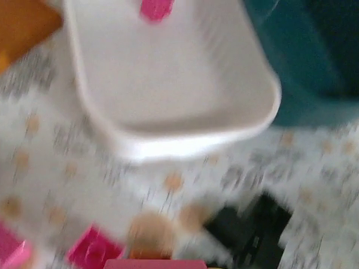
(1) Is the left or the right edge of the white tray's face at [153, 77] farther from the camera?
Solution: right
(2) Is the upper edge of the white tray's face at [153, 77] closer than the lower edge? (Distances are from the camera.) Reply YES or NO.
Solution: NO
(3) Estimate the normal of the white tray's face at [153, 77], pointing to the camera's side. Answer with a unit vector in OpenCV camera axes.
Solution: x=0.28, y=-0.49, z=-0.83
